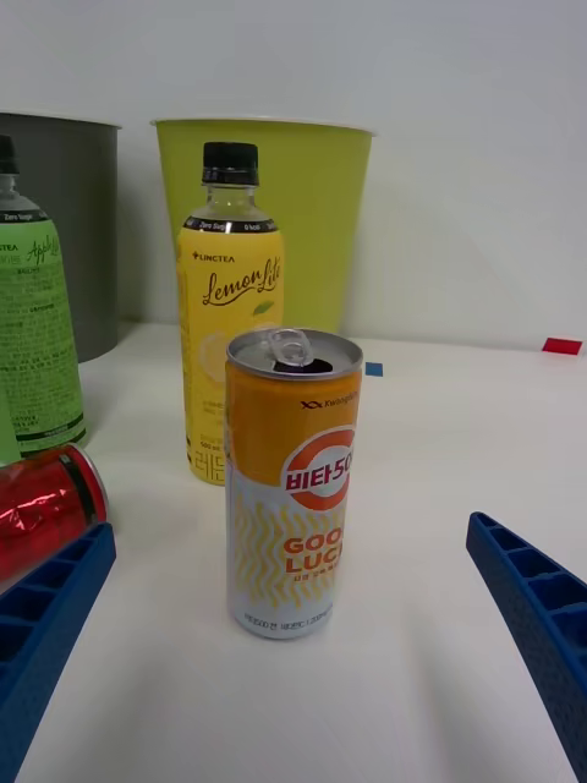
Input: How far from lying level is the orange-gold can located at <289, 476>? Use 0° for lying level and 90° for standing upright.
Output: 88°
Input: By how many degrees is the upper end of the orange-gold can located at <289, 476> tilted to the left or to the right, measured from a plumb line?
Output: Right by 1°
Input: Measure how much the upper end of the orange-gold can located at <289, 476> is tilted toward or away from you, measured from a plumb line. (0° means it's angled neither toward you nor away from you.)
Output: Away by 2°
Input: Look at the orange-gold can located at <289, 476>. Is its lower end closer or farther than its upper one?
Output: Farther
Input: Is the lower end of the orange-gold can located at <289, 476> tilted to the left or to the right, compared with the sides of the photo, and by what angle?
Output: Left by 4°
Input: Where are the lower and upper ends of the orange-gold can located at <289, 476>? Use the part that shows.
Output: <276, 638> and <300, 329>
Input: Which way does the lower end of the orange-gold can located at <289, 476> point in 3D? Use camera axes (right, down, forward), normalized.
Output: x=-0.07, y=0.92, z=0.39
